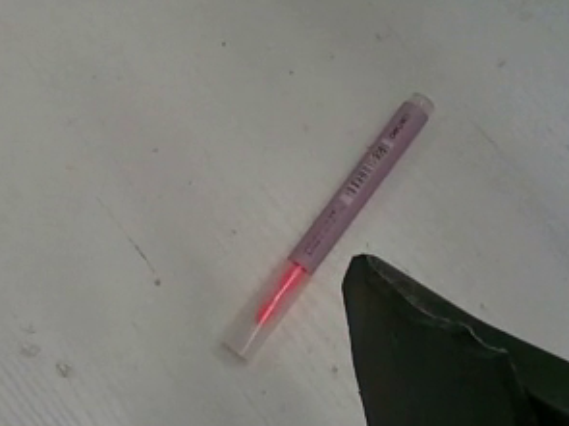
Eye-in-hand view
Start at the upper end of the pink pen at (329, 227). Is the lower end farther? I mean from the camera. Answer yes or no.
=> no
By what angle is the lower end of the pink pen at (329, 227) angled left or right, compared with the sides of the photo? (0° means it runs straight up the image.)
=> 37° left
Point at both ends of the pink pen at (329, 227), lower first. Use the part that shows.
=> (234, 352) and (425, 97)
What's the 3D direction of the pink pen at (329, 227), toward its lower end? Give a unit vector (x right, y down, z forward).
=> [-0.59, 0.79, -0.16]
